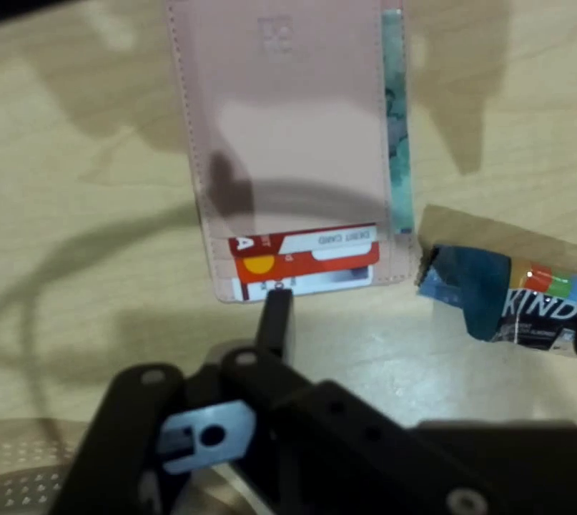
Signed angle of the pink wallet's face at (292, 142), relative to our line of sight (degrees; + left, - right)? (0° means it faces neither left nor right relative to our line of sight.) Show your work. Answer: Normal (right, down, forward): [0.00, 0.28, -0.96]
Result: 0
